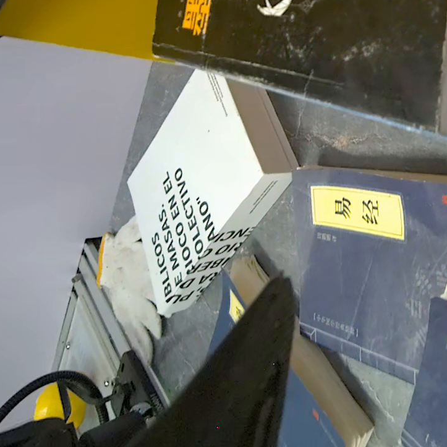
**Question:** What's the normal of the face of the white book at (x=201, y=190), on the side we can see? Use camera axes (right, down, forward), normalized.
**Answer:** [-0.85, 0.10, -0.52]

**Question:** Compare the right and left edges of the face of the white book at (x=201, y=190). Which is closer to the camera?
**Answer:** right

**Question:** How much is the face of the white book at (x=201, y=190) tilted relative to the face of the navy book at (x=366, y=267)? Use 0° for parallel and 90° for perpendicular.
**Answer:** 2°

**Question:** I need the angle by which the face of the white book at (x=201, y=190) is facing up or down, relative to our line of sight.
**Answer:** 6° down

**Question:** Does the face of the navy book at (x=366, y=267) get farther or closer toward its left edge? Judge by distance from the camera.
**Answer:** farther

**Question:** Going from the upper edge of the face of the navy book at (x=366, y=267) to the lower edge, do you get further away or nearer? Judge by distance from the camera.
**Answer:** further away

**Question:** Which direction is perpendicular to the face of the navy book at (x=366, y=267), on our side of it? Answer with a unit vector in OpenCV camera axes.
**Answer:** [-0.84, 0.14, -0.52]

